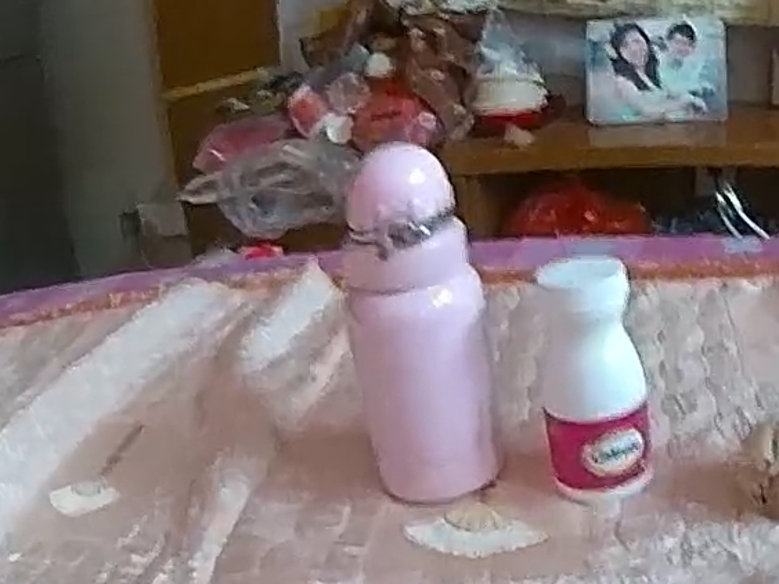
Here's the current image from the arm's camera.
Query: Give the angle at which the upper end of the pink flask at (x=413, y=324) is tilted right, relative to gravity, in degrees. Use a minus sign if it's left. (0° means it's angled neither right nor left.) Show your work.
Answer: Ends: upper (x=397, y=144); lower (x=439, y=502)
Axis, lower to upper (right, down, forward): x=-0.13, y=-0.96, z=-0.24
Up: x=-0.18, y=-0.93, z=-0.32
Result: 3
